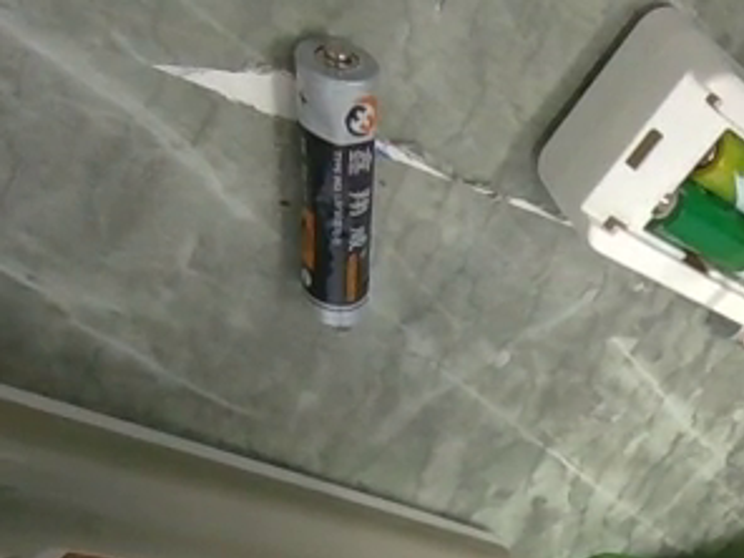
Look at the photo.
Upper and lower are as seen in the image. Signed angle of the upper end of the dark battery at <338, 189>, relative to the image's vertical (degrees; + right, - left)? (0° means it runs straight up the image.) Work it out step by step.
Ends: upper <338, 39>; lower <337, 327>
Result: 0
